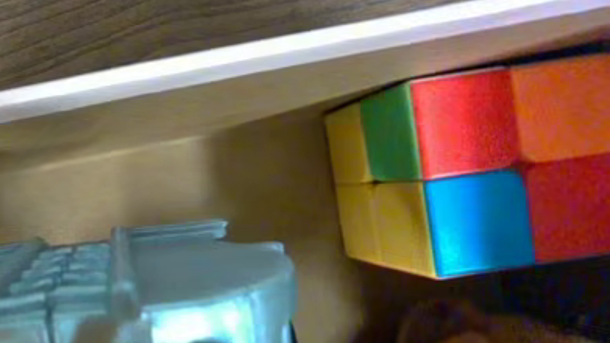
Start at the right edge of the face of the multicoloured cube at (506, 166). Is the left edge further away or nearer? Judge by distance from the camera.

nearer

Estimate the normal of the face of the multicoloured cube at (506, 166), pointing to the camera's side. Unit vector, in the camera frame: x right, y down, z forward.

(0.36, -0.06, -0.93)

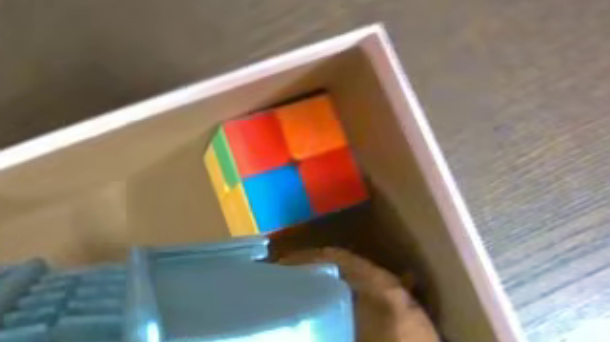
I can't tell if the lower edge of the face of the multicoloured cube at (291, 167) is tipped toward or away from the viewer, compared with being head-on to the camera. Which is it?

toward

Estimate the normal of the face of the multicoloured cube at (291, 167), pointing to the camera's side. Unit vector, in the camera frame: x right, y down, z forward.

(0.31, -0.24, -0.92)

